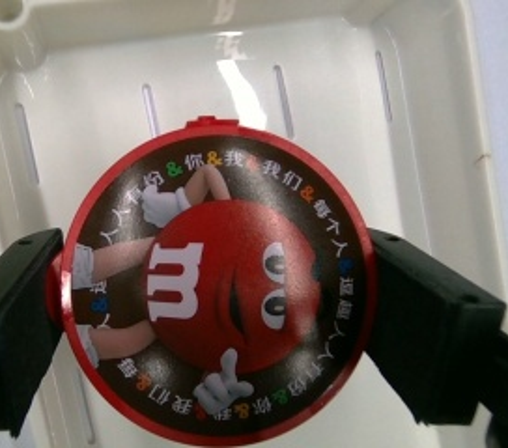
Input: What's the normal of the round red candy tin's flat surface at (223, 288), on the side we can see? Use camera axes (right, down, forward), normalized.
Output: [0.21, 0.03, -0.98]
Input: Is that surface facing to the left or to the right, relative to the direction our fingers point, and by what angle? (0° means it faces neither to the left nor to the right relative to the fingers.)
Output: 0 degrees.
